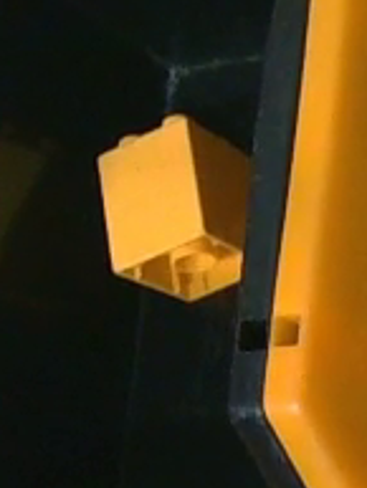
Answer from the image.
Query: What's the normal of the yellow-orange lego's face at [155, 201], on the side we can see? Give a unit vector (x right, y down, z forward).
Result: x=-0.61, y=-0.30, z=-0.73
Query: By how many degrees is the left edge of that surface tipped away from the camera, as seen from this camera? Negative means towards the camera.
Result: 41
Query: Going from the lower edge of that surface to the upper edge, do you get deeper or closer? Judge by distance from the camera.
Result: Deeper.
